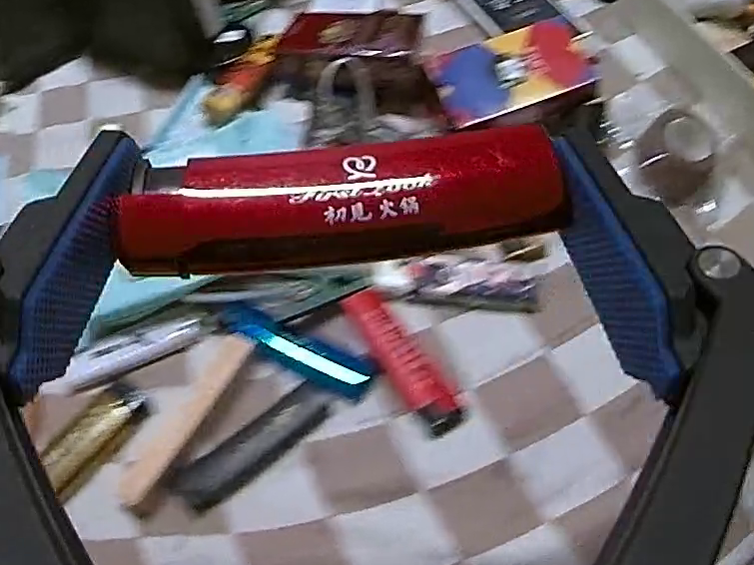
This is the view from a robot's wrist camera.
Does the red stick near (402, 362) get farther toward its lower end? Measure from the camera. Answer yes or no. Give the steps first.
Ends: lower (453, 428); upper (353, 293)
Axis, upper to lower (right, down, forward): x=0.53, y=0.75, z=-0.41
Result: no

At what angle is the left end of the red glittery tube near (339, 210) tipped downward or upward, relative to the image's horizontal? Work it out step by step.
Ends: left (110, 234); right (565, 165)
Result: down by 9 degrees

